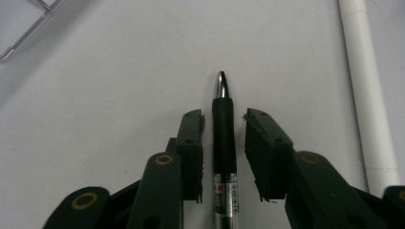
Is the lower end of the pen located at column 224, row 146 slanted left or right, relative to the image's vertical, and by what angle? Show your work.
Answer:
Ends: lower column 226, row 228; upper column 222, row 71
Result: 2° right
